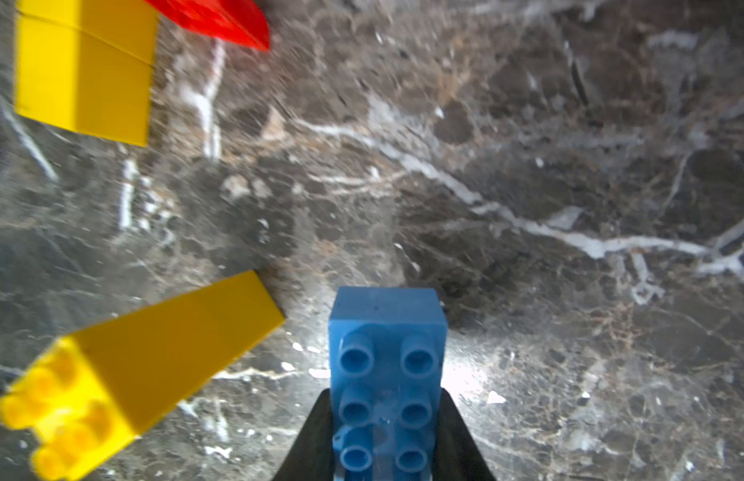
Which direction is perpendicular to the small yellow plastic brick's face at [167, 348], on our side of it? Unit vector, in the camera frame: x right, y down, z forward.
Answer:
[0.79, -0.57, -0.24]
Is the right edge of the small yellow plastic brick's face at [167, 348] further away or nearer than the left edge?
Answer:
Further away
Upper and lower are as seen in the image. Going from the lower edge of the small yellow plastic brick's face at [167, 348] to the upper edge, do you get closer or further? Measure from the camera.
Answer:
Further
